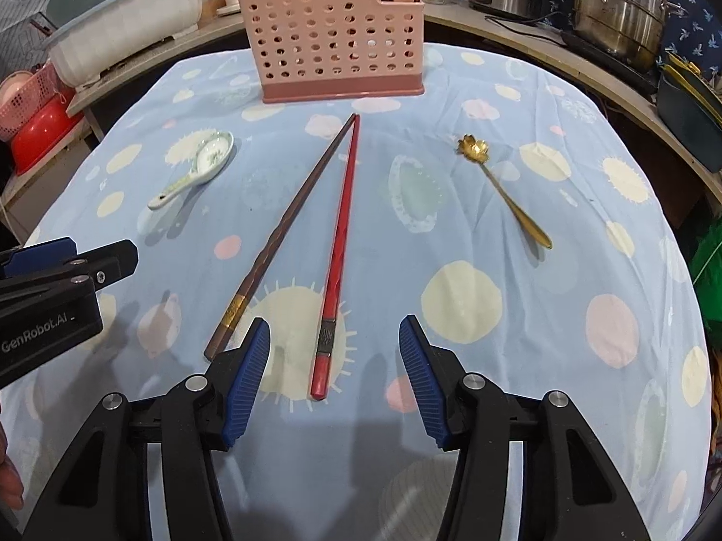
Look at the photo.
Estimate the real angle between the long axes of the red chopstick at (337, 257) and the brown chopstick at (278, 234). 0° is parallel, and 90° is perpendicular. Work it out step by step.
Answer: Ends: lower (317, 400); upper (357, 114)
Axis, upper to lower (right, down, forward): (-0.07, 0.84, -0.54)
Other ends: upper (355, 113); lower (209, 360)
Other axis, lower to upper: (0.30, -0.81, 0.51)
Result: 13 deg.
